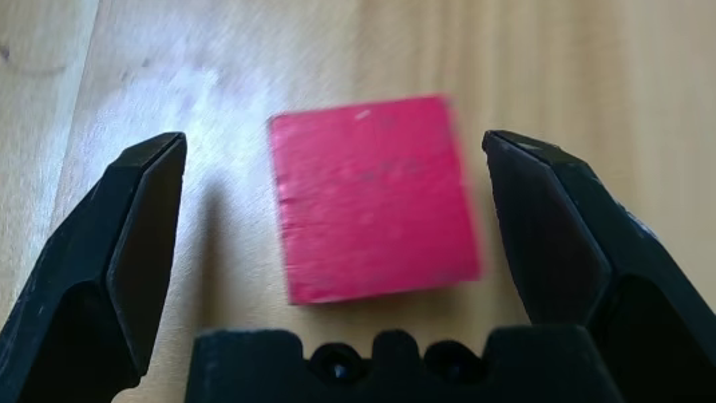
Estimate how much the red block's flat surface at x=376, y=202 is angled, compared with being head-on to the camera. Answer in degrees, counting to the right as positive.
9

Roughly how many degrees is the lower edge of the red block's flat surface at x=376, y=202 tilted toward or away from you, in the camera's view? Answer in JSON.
{"direction": "toward", "degrees": 7}

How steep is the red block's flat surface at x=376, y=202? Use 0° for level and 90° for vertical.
2 degrees.

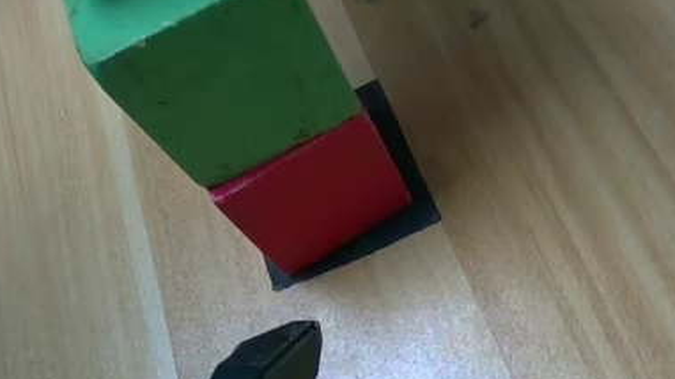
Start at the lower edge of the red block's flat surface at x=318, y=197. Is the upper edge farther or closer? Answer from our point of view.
Closer.

